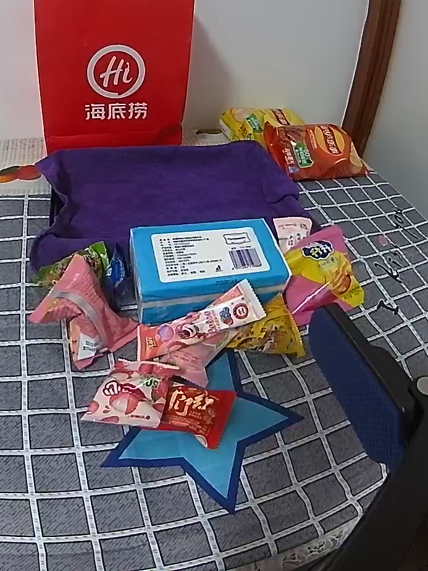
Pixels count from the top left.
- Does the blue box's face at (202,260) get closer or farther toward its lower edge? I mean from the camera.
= Closer
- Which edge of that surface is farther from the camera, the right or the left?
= Right
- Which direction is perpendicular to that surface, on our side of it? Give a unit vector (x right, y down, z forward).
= [0.17, -0.59, -0.79]
